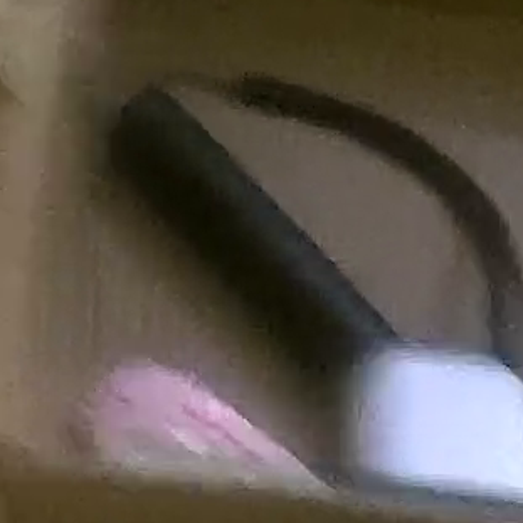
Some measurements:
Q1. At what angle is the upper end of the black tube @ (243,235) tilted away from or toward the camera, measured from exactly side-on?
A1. 18° away from the camera.

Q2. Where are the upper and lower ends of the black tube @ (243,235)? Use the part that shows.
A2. (118,108) and (362,367)

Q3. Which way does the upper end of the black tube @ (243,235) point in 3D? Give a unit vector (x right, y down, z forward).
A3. (-0.63, -0.72, 0.28)

